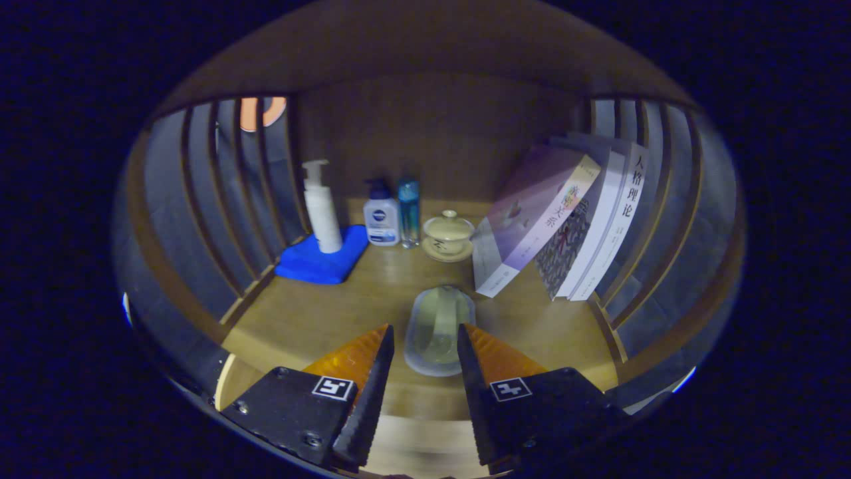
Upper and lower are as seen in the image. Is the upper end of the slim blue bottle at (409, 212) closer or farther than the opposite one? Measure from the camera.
Closer.

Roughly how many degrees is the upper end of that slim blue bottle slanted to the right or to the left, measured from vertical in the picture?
3° to the left.

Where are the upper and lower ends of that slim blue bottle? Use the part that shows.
(408, 176) and (411, 248)

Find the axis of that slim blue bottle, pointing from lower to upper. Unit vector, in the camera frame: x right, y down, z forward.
[0.00, -0.80, -0.60]

